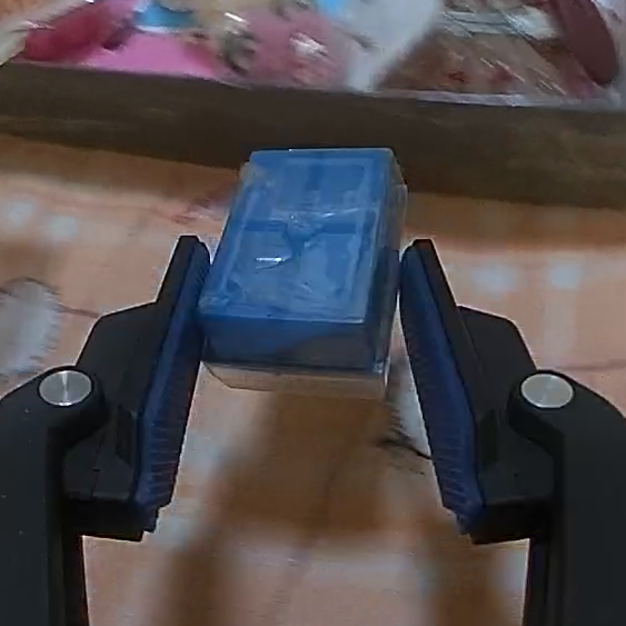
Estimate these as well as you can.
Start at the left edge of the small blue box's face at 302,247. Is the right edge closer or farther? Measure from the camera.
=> Closer.
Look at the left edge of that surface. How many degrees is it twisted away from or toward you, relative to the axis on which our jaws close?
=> 10° away.
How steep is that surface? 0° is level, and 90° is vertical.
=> 5°.
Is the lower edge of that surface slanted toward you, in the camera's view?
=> Yep.
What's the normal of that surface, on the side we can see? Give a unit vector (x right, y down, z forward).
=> [-0.16, -0.58, -0.80]
